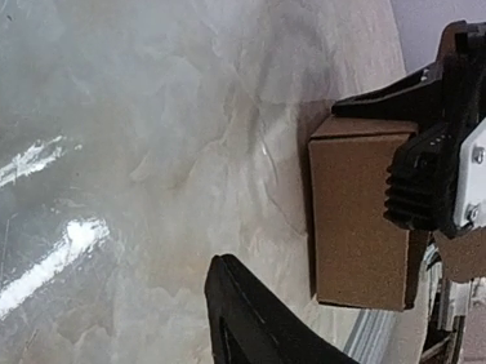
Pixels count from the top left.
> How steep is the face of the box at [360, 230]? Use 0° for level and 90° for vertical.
87 deg
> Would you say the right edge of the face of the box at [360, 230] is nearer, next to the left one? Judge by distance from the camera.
yes
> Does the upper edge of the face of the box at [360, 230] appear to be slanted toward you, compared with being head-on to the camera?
yes
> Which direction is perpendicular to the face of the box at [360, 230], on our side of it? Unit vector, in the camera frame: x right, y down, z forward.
x=-0.51, y=0.36, z=-0.78
